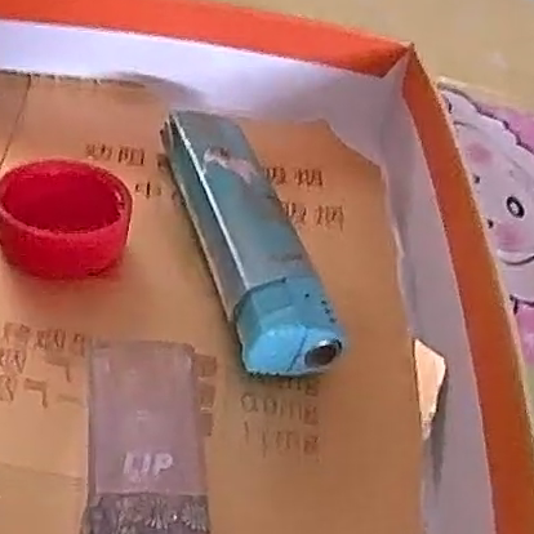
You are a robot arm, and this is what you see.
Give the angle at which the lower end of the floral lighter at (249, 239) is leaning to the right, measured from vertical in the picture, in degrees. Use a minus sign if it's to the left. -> 22
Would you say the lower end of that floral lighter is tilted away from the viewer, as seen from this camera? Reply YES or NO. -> NO
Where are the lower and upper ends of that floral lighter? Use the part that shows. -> (301, 378) and (189, 104)
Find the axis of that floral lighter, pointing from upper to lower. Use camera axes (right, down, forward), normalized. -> [0.27, 0.66, -0.70]
